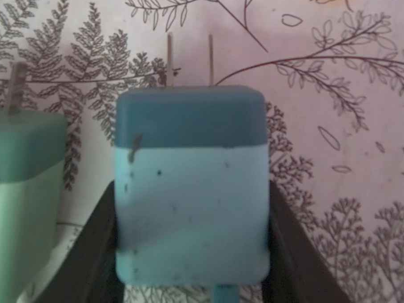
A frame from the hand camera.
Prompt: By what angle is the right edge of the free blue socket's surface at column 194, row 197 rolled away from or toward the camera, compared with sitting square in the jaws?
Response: Toward the camera by 1 deg.

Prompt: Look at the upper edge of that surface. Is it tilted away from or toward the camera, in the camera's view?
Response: Toward the camera.

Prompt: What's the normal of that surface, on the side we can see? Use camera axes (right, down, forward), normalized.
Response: x=0.02, y=0.26, z=-0.97

